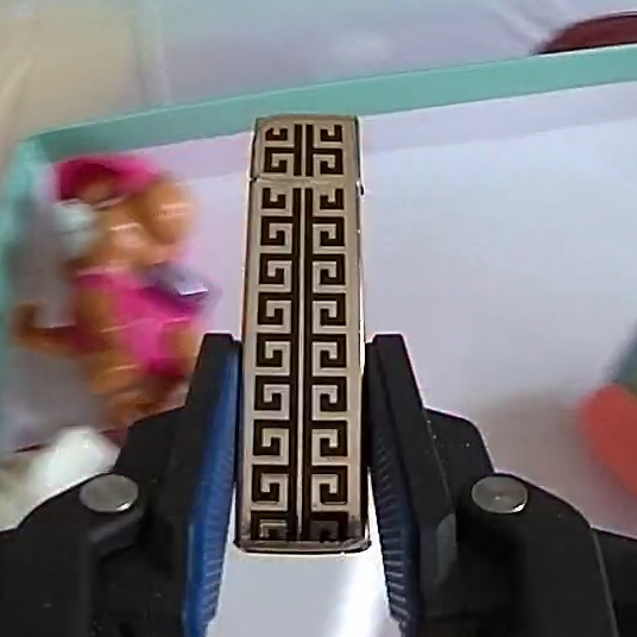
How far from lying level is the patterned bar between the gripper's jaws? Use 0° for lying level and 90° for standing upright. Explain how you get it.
Ends: upper (297, 116); lower (304, 552)
Axis, lower to upper (right, down, forward): x=-0.03, y=-0.94, z=0.34
Up: x=-0.11, y=-0.45, z=-0.89
Result: 7 deg.
